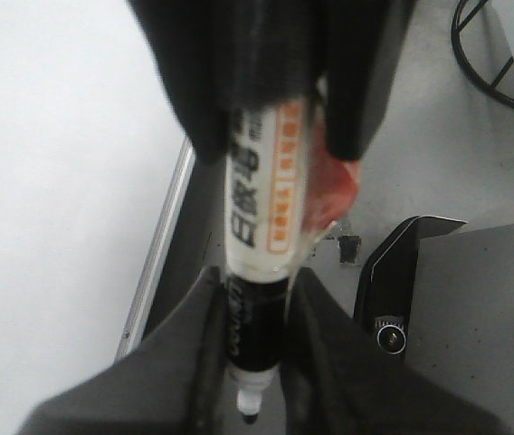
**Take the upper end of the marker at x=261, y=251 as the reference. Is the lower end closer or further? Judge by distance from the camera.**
Further

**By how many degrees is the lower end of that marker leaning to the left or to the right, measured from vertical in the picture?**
5° left

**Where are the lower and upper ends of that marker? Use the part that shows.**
x=247, y=422 and x=274, y=95

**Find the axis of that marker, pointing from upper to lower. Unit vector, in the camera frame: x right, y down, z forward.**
(-0.06, 0.80, 0.60)

